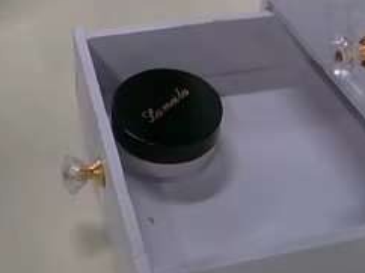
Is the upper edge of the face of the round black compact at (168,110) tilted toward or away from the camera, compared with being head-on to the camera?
Away
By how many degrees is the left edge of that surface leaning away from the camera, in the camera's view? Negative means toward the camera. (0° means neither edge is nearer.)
-7
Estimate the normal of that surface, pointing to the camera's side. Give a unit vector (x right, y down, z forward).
x=0.11, y=-0.61, z=-0.78
